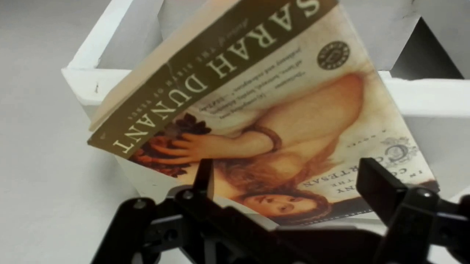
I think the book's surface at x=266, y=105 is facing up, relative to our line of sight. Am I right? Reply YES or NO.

NO

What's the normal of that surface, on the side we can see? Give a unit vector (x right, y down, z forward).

(-0.02, 0.77, -0.64)

